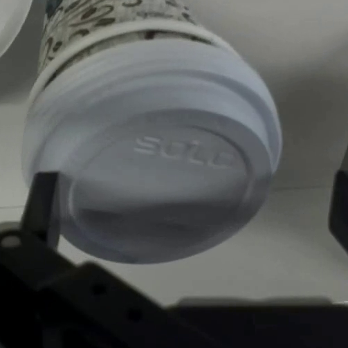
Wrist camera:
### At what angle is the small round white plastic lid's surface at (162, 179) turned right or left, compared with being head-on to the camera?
14° right

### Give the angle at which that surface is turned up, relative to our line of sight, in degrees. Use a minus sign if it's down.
-44

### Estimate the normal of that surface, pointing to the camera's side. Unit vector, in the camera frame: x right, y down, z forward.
x=0.19, y=0.67, z=-0.72

